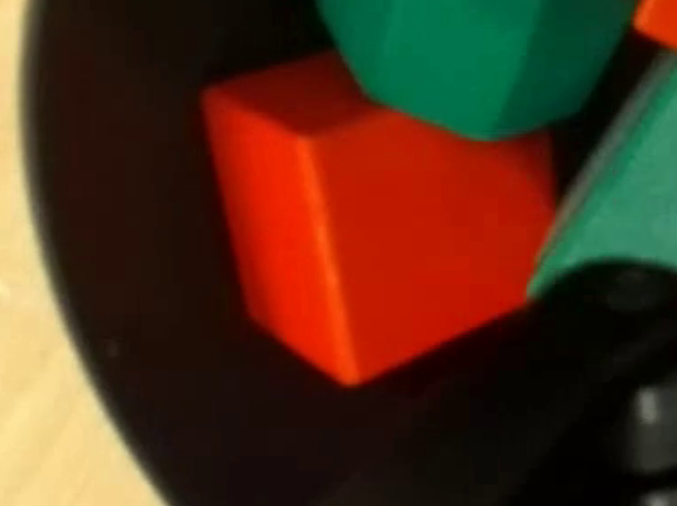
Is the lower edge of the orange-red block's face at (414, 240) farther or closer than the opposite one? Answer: farther
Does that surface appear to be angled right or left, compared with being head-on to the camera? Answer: right
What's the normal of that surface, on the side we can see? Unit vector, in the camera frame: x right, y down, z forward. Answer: (0.48, 0.39, -0.78)
